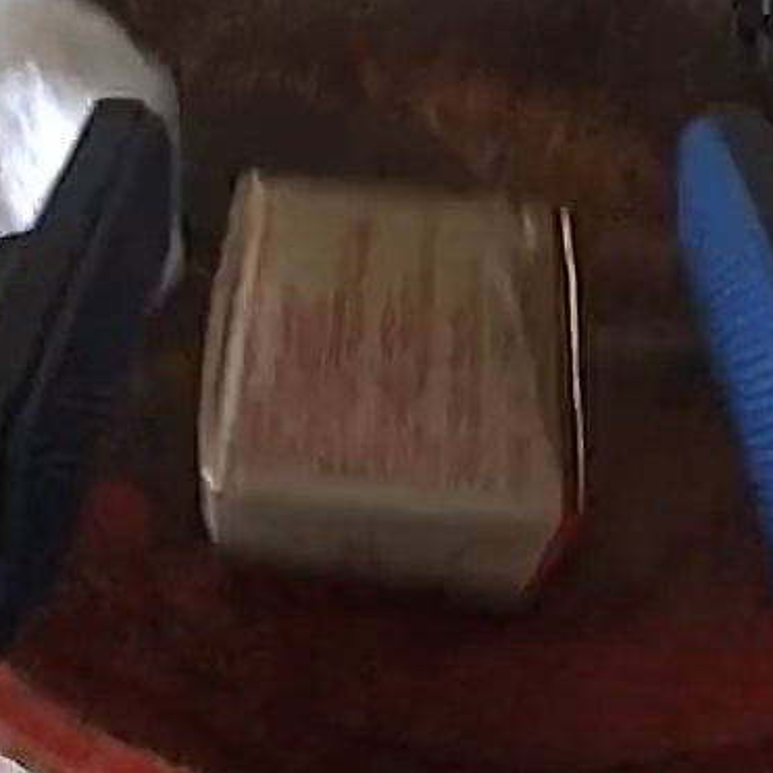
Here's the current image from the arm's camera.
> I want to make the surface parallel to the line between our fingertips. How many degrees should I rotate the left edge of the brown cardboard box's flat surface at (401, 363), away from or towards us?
Turn it 4° away from us
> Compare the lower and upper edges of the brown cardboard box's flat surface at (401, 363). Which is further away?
Upper
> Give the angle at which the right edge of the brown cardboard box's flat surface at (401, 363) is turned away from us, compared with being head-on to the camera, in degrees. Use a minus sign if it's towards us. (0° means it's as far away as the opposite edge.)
4
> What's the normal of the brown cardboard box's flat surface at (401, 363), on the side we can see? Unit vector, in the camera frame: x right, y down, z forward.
(0.06, -0.43, -0.90)
